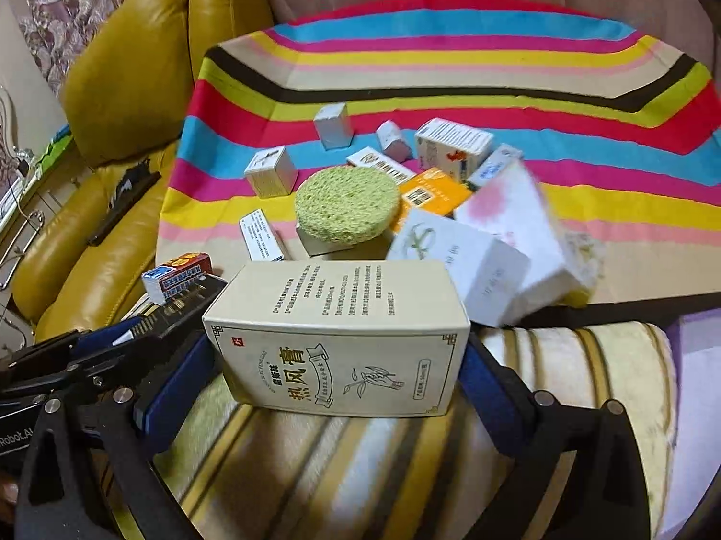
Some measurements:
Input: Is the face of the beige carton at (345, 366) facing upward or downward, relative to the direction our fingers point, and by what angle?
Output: Down by 9°
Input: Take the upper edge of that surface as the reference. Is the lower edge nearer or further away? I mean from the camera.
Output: Further away
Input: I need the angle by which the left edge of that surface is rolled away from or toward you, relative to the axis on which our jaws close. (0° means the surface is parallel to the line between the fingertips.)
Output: Away by 8°
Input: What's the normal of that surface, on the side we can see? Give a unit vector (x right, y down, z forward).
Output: x=-0.05, y=0.46, z=-0.89
